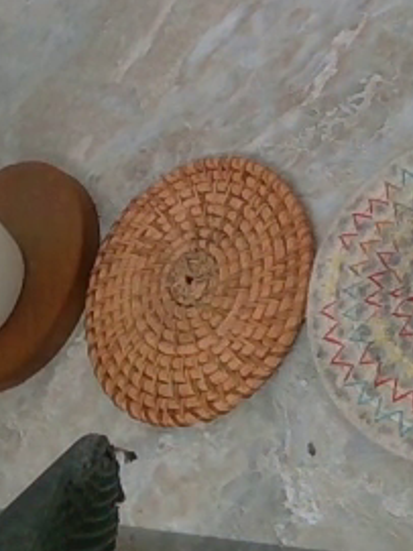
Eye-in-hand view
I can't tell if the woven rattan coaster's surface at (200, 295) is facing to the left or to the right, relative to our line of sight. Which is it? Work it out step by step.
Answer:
Normal (right, down, forward): x=-0.58, y=-0.30, z=-0.76
Result: Left
